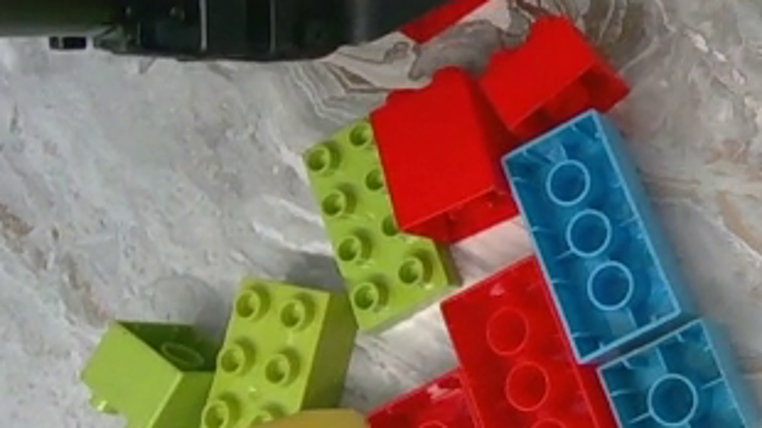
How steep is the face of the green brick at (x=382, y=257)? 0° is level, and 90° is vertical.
1 degree.
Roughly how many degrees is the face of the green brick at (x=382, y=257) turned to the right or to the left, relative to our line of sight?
To the left by 32 degrees.
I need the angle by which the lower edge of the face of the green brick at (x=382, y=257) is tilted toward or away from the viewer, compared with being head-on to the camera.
Toward the viewer by 8 degrees.
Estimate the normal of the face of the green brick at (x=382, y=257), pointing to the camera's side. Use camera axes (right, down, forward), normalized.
[-0.52, -0.16, -0.84]
